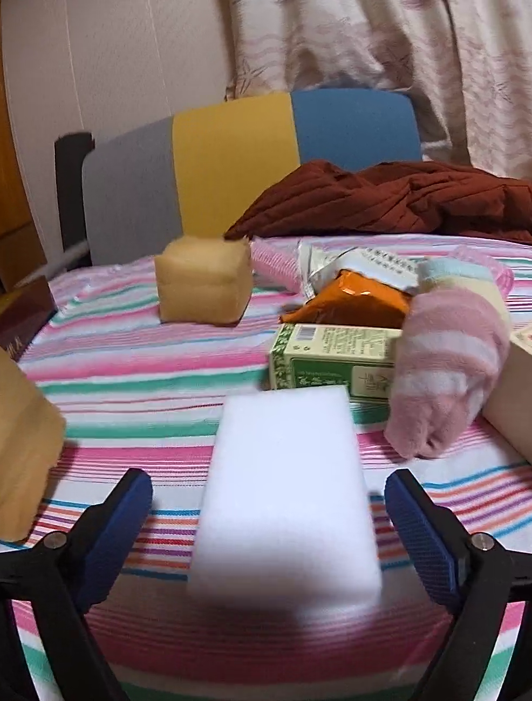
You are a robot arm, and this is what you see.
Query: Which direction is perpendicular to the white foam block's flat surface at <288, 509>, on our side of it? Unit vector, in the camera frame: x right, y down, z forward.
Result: [-0.14, -0.83, -0.54]
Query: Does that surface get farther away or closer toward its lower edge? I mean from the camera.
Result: Closer
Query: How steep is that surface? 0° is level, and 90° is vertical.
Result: 0°
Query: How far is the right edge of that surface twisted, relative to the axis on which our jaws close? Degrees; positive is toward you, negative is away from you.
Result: 8
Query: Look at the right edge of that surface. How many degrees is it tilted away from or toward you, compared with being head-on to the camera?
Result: 6° toward me
